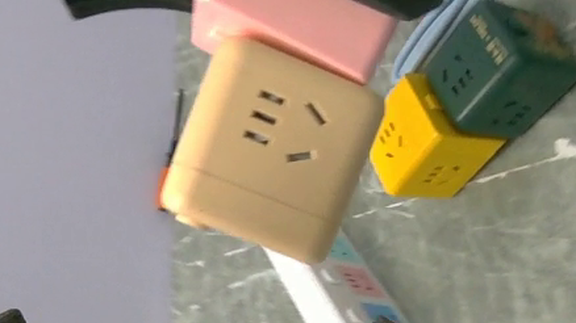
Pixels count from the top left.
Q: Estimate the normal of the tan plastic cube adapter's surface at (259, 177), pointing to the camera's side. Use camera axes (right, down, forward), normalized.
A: (0.22, -0.03, -0.98)
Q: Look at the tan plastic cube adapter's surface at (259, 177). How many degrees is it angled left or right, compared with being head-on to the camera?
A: 10° right.
